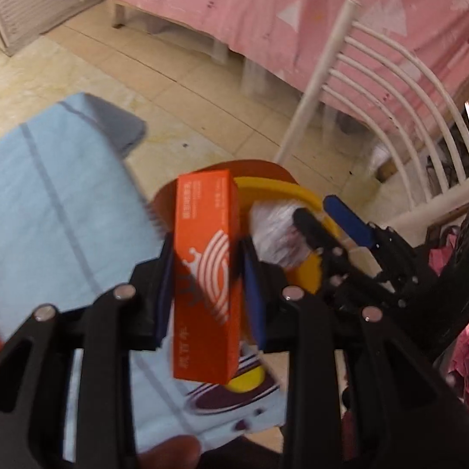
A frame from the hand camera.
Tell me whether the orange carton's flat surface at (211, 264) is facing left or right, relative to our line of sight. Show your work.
Normal (right, down, forward): (-0.15, -0.16, -0.98)
Result: Left.
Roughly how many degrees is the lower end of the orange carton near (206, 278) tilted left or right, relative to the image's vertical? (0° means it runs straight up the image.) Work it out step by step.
Ends: lower (207, 384); upper (205, 170)
Result: 0 deg.
